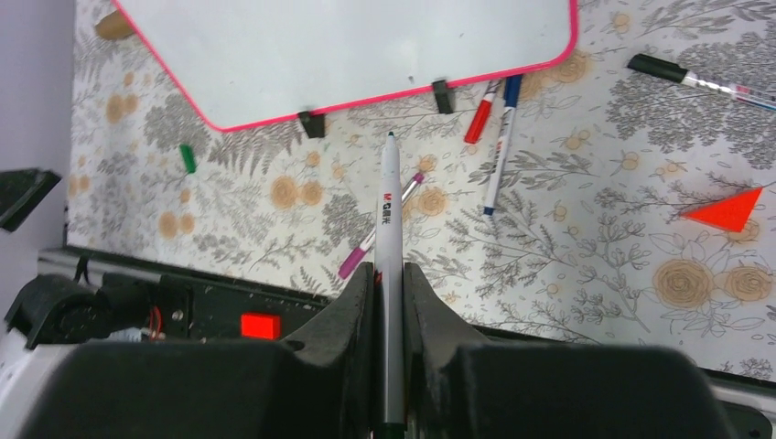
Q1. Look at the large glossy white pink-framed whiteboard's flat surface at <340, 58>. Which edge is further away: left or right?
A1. The left edge.

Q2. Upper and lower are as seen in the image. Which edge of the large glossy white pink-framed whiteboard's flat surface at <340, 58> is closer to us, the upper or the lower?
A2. The upper edge.

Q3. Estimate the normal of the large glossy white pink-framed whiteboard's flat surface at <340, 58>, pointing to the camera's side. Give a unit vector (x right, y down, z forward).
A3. (-0.27, 0.73, -0.63)

